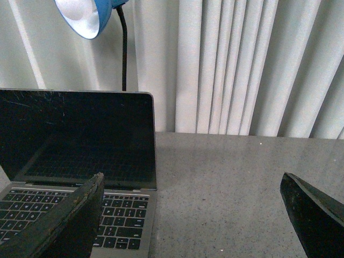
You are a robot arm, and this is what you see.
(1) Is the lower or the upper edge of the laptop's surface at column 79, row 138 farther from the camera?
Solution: Lower
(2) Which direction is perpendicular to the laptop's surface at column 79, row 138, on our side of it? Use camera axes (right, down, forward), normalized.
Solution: x=-0.05, y=0.59, z=-0.81
